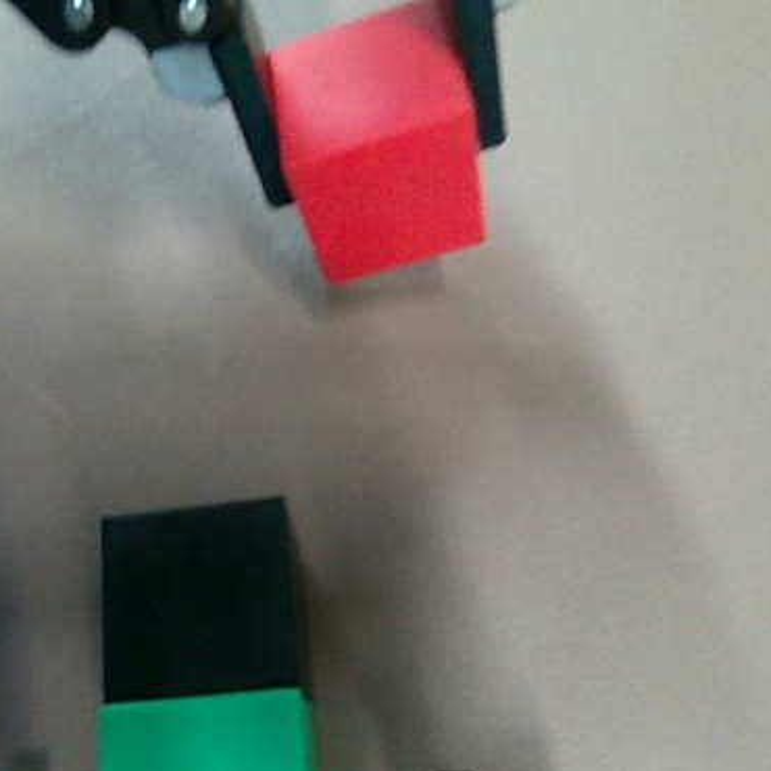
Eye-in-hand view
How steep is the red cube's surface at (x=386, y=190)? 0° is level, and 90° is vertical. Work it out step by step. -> Normal (right, down, forward): (0.16, 0.82, -0.55)
Up: (0.01, -0.48, -0.88)
Result: 85°
